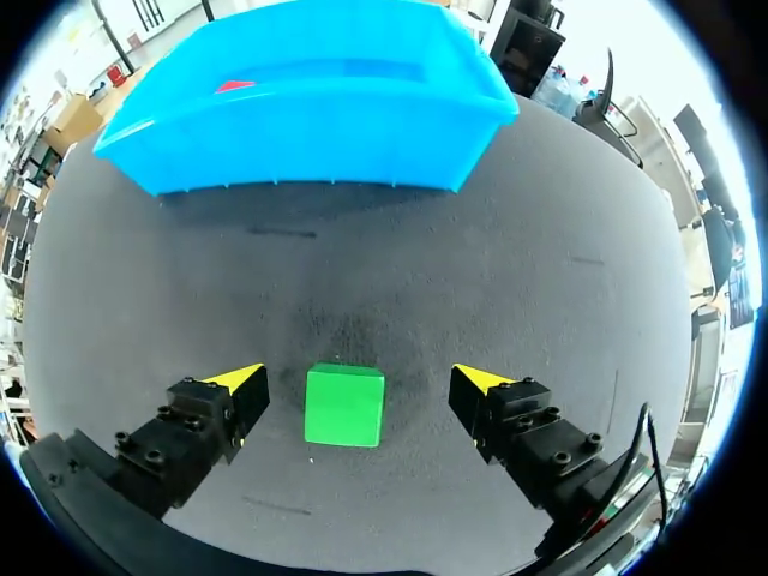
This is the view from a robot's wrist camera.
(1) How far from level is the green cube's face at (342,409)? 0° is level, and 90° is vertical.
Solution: 2 degrees
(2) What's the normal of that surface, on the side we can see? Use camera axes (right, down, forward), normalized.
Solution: x=0.12, y=-0.21, z=-0.97
